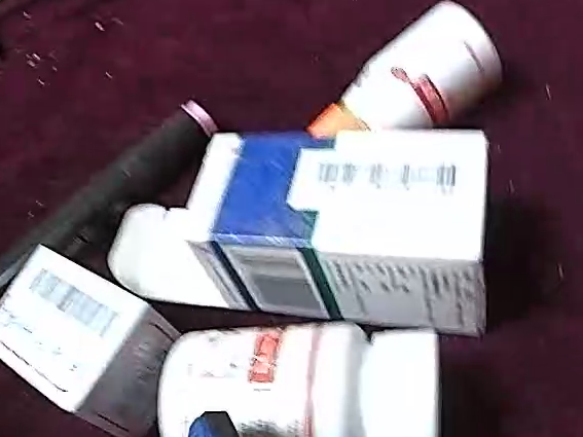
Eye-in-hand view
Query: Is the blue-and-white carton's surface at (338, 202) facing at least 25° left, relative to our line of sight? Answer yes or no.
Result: No.
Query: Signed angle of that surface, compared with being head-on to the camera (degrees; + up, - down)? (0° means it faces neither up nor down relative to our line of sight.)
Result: 37
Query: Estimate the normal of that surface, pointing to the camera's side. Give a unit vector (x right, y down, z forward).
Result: [-0.29, -0.56, -0.78]
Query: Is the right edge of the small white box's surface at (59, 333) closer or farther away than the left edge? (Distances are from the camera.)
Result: Closer.
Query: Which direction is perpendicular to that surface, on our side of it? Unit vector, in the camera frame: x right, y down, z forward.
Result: [-0.30, -0.52, -0.80]
